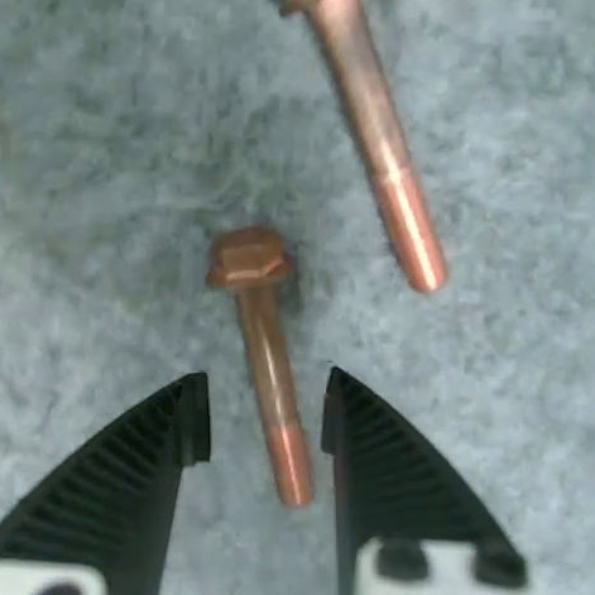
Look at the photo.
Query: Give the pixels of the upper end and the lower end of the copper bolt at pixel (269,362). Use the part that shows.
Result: (243,228) and (298,507)
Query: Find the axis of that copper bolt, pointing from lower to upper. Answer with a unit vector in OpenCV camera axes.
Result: (-0.15, -0.91, -0.39)
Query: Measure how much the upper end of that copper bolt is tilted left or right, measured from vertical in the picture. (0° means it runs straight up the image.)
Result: left by 11°
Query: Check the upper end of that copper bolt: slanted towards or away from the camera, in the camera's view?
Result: towards the camera
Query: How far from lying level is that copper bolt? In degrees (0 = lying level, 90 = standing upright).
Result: 5°
